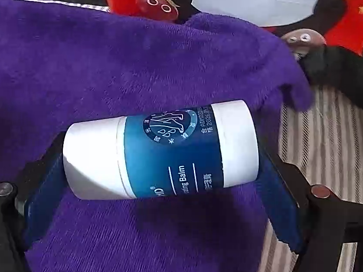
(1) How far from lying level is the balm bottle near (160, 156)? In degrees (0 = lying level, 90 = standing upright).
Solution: 1 degree
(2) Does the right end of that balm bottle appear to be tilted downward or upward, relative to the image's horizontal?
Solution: Upward
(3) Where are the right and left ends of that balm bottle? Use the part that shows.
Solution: (256, 137) and (64, 167)
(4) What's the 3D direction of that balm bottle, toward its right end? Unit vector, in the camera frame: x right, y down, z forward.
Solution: [0.98, -0.17, -0.01]
